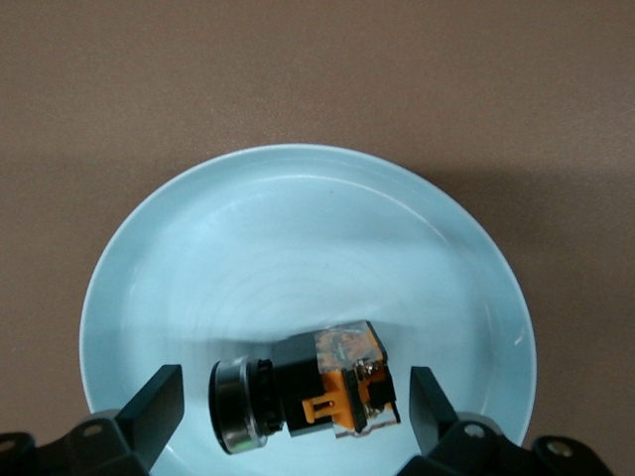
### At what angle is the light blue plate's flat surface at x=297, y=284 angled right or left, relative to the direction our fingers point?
left by 5°

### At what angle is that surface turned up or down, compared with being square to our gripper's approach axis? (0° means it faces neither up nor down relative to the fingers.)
down by 6°

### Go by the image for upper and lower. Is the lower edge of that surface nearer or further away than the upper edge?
further away

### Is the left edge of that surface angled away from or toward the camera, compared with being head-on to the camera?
away from the camera

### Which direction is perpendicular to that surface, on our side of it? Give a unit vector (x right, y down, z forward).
(-0.10, 0.19, -0.98)

